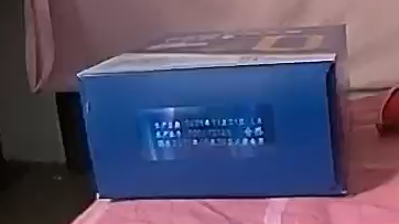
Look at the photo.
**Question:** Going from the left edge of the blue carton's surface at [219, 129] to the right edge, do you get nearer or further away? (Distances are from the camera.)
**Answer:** Nearer.

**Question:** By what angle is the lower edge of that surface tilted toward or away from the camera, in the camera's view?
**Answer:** 15 deg away from the camera.

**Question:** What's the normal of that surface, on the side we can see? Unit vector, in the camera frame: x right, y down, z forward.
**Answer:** (-0.29, 0.23, -0.93)

